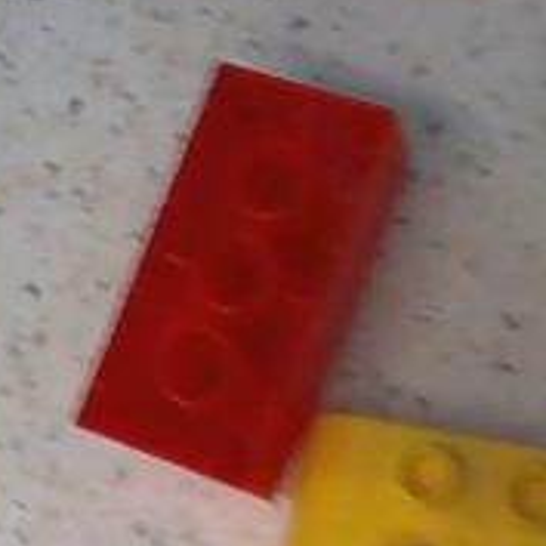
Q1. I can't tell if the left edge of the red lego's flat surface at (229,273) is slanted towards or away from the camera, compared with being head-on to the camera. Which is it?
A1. Away.

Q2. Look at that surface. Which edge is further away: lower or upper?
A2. Upper.

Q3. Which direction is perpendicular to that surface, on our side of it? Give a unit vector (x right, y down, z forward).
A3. x=-0.14, y=-0.26, z=-0.96

